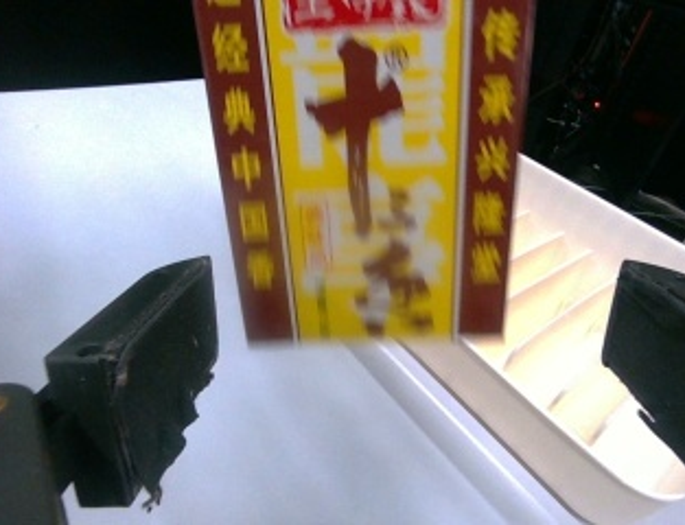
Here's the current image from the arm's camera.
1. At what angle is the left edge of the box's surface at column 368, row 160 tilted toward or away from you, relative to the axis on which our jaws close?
toward by 1 degree
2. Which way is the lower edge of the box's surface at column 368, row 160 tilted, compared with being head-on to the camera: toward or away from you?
away
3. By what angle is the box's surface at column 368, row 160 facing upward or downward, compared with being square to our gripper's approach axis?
down by 3 degrees
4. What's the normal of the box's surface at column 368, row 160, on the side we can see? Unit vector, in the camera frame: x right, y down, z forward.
x=-0.02, y=0.36, z=-0.93
